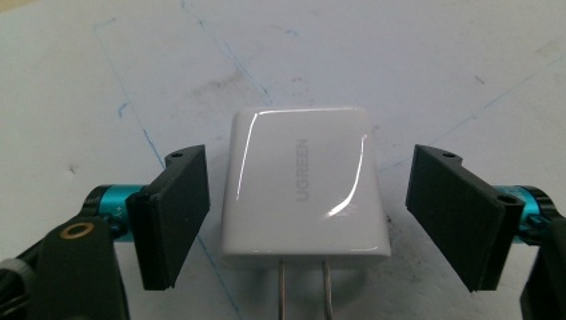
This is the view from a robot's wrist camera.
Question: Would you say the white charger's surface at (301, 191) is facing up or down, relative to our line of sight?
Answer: up

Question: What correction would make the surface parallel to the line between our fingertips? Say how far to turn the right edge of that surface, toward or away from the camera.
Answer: turn it away from the camera by 1°

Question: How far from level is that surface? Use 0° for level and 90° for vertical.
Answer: 1°

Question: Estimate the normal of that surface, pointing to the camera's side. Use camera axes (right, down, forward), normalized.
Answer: (-0.02, -0.46, -0.89)

